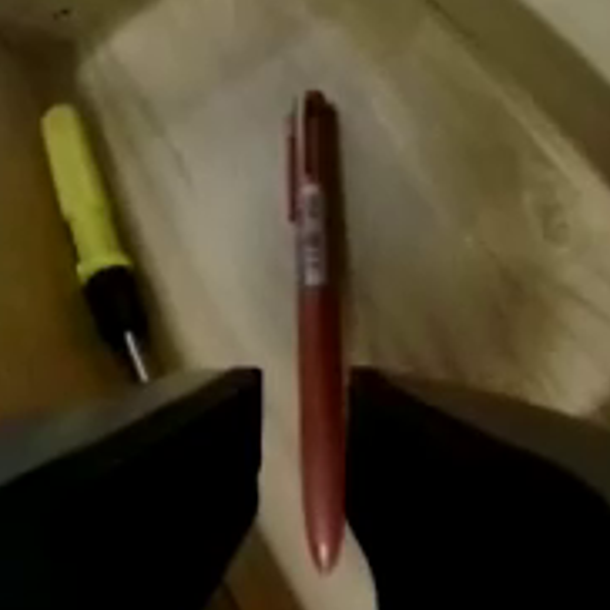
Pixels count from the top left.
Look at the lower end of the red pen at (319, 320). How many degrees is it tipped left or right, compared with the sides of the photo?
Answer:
Right by 2°.
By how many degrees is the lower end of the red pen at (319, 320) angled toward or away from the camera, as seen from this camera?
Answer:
Toward the camera by 2°.
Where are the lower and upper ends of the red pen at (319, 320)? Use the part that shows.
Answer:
(326, 571) and (312, 91)
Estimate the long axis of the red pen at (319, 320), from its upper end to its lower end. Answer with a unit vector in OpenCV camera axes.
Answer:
[0.02, 1.00, -0.06]
